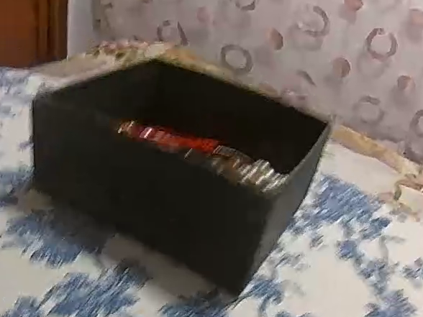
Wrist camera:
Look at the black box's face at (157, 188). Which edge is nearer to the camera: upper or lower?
Upper
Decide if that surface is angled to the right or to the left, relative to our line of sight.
Left
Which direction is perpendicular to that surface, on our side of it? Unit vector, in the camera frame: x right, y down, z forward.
x=-0.43, y=0.34, z=-0.84
